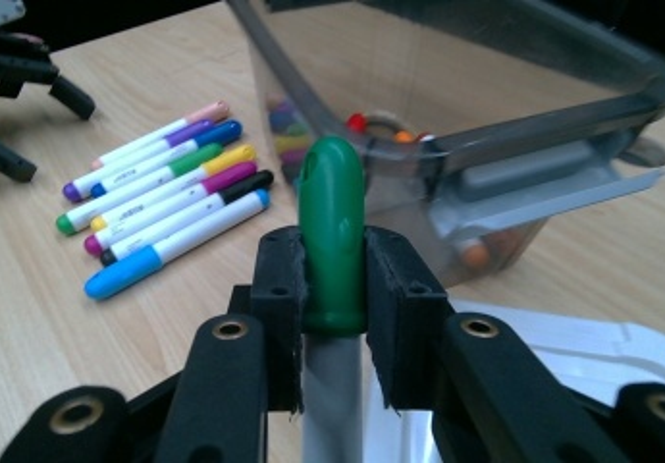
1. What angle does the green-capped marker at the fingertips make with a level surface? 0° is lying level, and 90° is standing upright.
30°
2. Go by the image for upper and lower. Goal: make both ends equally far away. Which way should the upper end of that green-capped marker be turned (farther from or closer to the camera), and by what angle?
Turn it closer to the camera by 13°
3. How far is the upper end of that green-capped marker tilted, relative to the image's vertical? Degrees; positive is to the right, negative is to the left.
0
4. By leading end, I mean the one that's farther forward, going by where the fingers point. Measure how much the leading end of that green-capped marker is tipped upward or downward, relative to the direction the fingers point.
Up by 59°
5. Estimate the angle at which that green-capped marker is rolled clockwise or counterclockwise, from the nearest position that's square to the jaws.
CW by 1°
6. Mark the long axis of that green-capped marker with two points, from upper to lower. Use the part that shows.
(x=333, y=137) and (x=333, y=336)
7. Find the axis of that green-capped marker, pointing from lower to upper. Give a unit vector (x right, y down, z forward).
[0.00, -0.97, 0.23]
